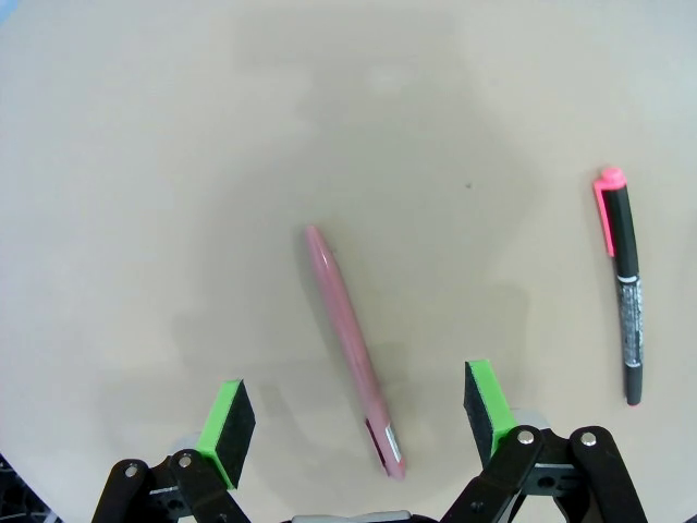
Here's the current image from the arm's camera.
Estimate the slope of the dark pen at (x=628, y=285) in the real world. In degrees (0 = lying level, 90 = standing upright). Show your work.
Ends: upper (x=607, y=168); lower (x=634, y=404)
Axis, lower to upper (right, down, forward): [-0.44, -0.85, -0.30]
Up: [-0.03, 0.35, -0.94]
Result: 0°
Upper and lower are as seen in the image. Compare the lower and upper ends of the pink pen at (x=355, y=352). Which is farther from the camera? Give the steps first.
Ends: upper (x=312, y=224); lower (x=399, y=479)
Axis, lower to upper (right, down, forward): [-0.28, -0.91, -0.31]
Result: lower
